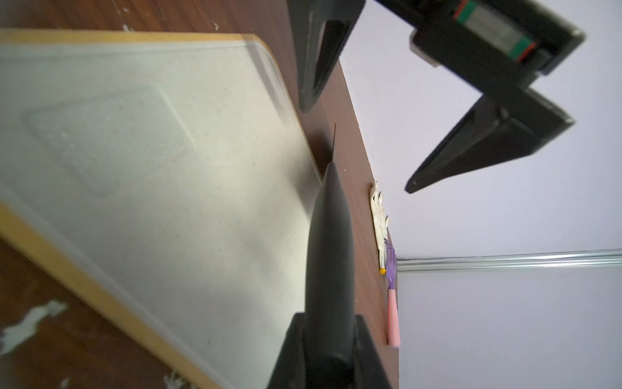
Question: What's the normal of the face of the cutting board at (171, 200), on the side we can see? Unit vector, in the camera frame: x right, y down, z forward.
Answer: [0.89, -0.17, -0.43]

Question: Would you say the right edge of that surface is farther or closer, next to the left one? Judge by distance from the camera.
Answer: Farther

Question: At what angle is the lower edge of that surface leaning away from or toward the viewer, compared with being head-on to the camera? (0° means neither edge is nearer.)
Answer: 10° toward the viewer

